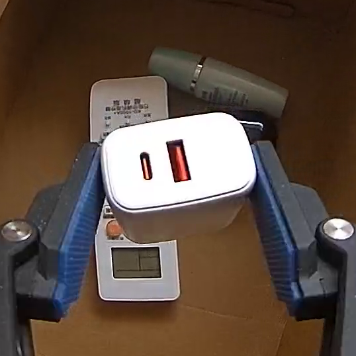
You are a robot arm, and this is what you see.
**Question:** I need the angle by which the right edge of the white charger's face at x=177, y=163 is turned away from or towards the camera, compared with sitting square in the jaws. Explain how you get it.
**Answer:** Normal (right, down, forward): x=-0.02, y=-0.34, z=-0.94
Line between the fingertips: x=1.00, y=0.00, z=0.00
Result: towards by 2°

